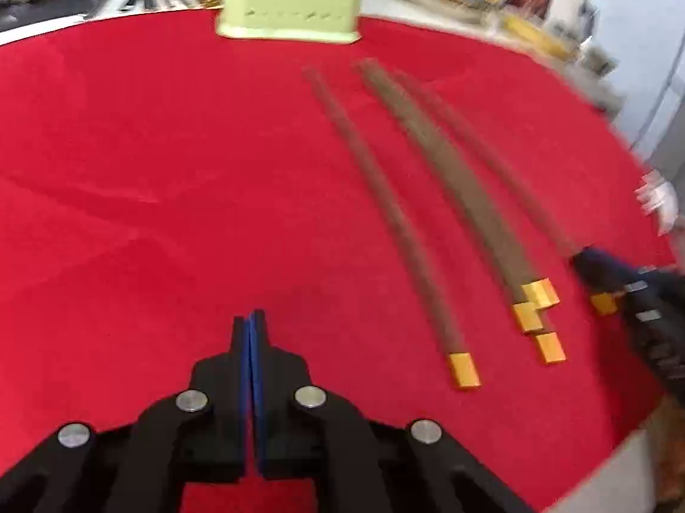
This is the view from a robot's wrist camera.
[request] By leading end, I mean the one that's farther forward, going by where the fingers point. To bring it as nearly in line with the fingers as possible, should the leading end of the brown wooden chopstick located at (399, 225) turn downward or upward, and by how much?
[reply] Turn it downward by 37 deg
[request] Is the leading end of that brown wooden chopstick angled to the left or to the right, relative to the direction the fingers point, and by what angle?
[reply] To the left by 11 deg
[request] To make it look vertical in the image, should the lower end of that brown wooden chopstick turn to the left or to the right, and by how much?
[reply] Turn it to the left by 27 deg
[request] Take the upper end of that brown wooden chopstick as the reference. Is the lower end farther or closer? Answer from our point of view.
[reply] Closer
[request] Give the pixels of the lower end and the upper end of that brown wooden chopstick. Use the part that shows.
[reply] (469, 390) and (307, 69)
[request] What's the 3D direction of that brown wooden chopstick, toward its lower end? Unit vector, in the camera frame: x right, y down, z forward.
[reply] (0.31, 0.81, -0.50)
